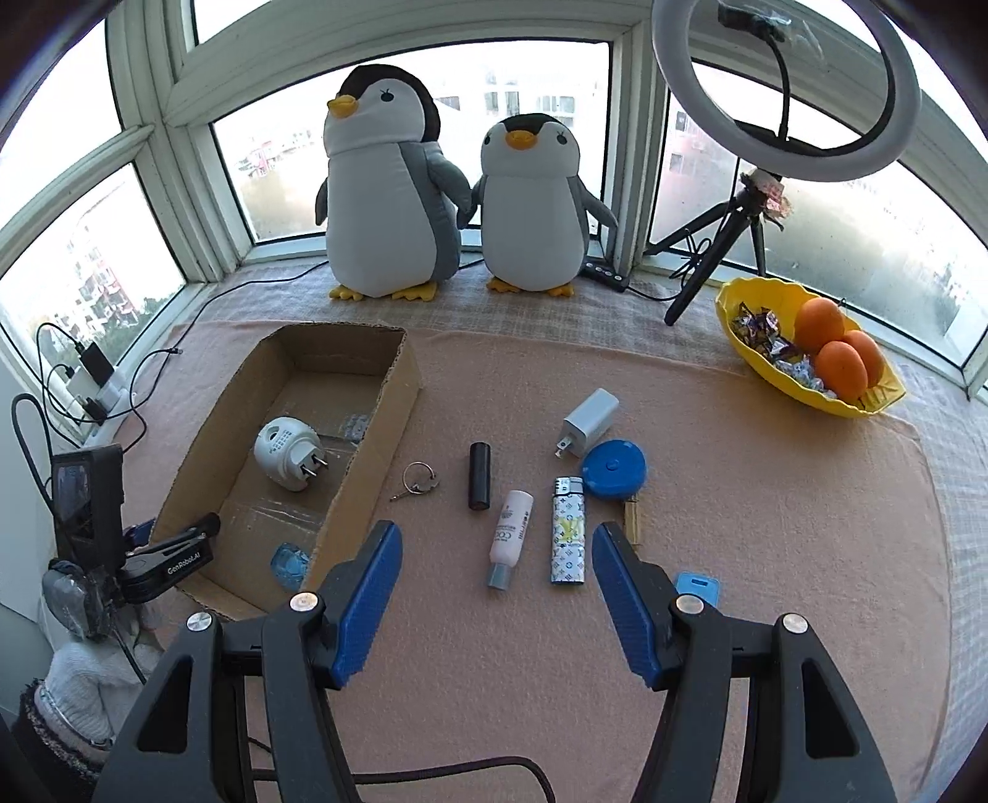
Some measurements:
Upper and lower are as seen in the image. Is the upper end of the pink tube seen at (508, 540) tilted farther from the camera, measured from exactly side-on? Yes
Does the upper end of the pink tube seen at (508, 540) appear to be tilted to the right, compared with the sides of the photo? Yes
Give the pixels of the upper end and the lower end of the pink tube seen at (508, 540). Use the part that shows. (521, 490) and (495, 589)
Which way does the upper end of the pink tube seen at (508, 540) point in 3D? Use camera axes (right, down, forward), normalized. (0.26, -0.82, 0.51)
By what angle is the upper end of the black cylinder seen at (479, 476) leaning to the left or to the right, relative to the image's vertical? 1 degree right
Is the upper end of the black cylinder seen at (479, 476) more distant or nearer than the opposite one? More distant
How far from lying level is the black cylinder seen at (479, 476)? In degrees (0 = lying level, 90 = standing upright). 1 degree
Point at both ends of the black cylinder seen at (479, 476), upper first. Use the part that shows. (480, 441) and (479, 511)
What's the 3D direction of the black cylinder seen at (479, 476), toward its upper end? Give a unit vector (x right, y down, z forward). (0.00, -0.78, 0.62)
